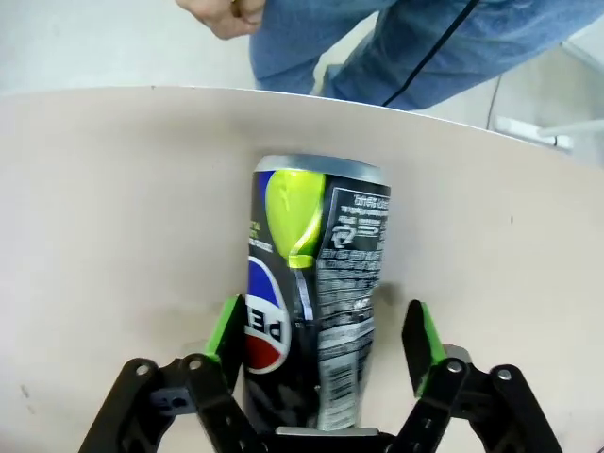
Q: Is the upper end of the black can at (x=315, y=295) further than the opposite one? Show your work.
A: Ends: upper (x=323, y=155); lower (x=305, y=435)
Axis, lower to upper (right, down, forward): [0.05, -0.99, -0.16]
Result: no
